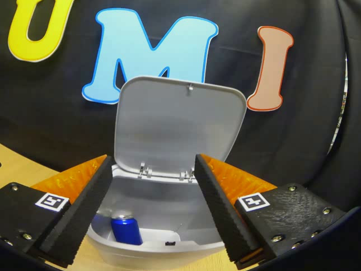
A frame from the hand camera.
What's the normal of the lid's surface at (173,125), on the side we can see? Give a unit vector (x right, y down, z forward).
(0.07, 0.56, -0.83)

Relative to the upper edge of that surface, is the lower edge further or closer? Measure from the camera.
further

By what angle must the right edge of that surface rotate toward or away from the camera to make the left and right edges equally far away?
turn it 3° toward the camera

